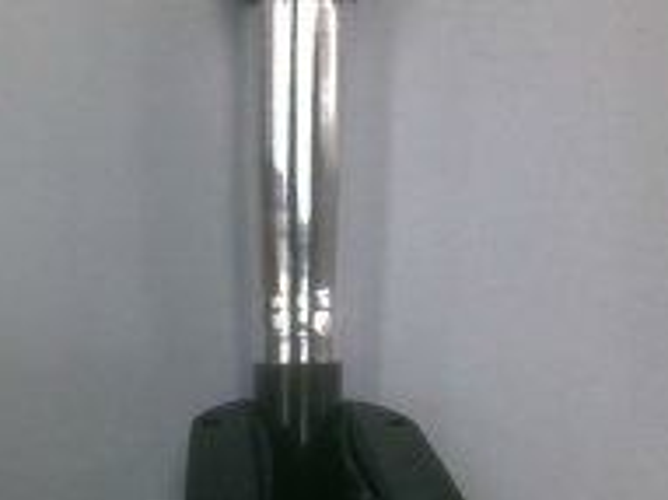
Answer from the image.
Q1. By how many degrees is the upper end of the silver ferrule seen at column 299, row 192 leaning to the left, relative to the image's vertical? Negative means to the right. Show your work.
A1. Ends: upper column 303, row 0; lower column 296, row 362
Result: -1

